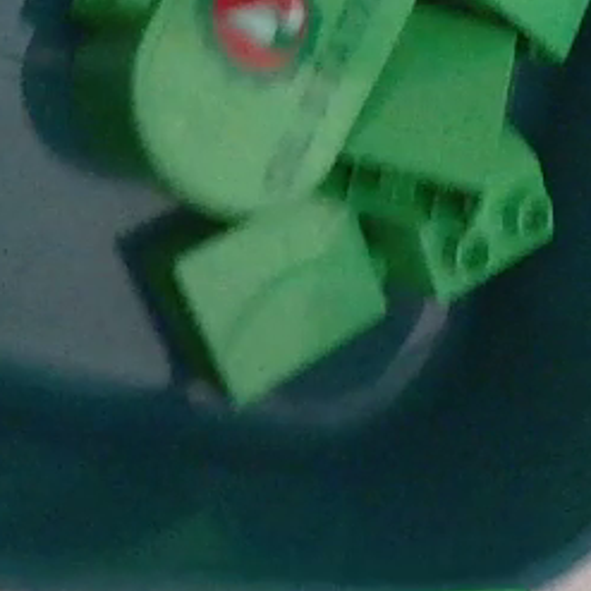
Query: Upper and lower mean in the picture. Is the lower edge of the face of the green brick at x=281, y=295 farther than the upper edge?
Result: Yep
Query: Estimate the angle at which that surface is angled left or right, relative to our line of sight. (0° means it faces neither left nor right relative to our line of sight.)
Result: 29 deg right
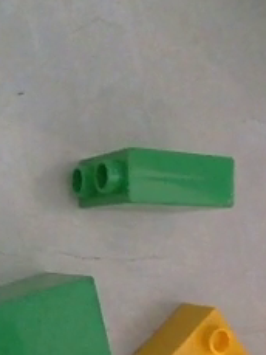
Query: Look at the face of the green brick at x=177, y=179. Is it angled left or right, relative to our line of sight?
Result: Right
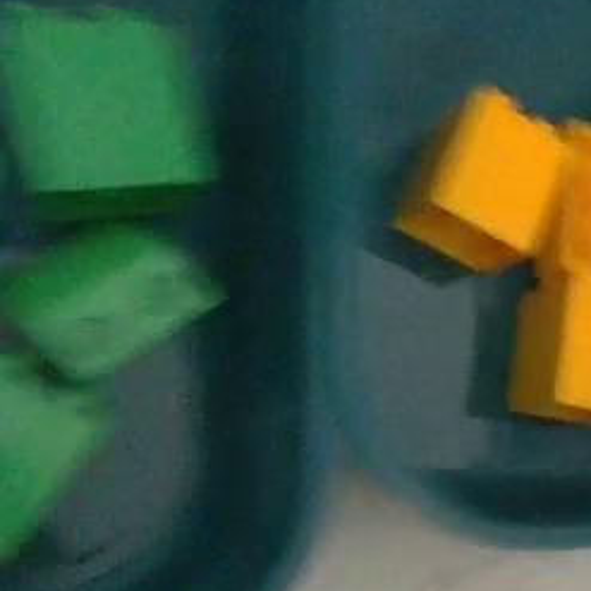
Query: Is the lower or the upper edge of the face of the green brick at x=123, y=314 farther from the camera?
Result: Lower
